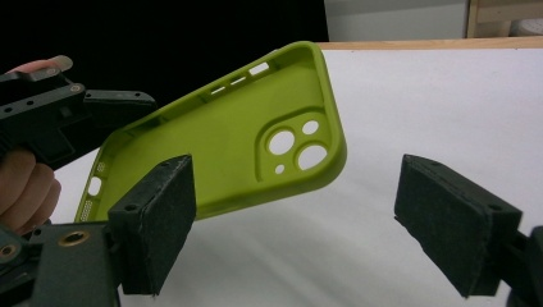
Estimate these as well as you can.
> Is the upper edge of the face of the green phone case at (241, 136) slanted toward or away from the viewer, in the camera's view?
away from the viewer
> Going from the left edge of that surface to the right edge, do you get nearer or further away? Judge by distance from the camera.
nearer
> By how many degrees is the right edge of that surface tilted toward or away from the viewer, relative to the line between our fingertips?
toward the viewer by 31 degrees
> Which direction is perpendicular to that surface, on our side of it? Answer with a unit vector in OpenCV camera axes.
(-0.51, -0.45, -0.74)
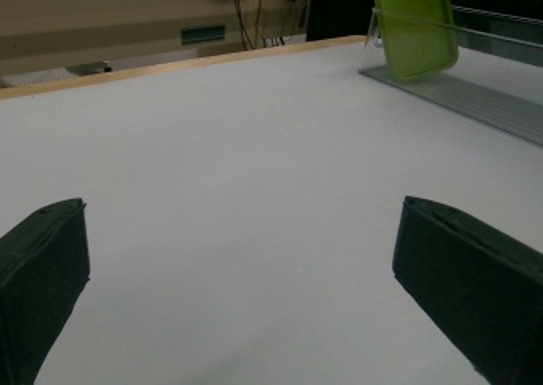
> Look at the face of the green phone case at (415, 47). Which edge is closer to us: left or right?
the right edge
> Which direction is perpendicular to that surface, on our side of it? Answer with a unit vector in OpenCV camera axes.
(-0.80, 0.28, -0.53)
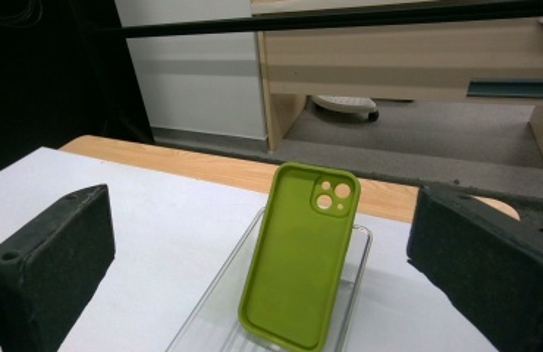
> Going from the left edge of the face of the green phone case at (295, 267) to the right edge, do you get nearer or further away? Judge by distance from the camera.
nearer
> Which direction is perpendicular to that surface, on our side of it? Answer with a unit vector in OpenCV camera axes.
(-0.27, -0.27, -0.92)
